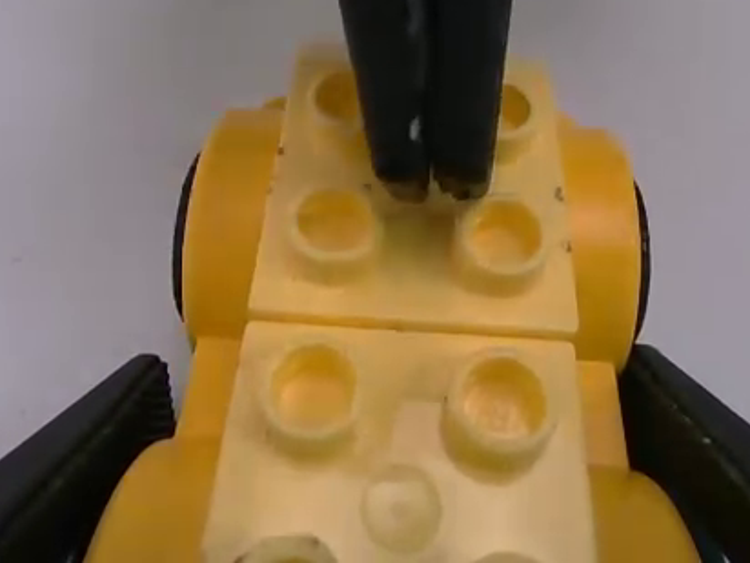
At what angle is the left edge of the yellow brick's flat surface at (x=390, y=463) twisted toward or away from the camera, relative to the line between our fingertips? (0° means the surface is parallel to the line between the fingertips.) 2° toward
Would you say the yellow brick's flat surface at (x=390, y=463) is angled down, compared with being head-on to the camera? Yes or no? No
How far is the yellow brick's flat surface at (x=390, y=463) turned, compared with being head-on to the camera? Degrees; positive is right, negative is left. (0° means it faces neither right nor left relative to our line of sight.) 2
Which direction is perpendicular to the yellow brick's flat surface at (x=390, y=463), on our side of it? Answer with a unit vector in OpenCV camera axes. [0.02, -0.46, -0.89]
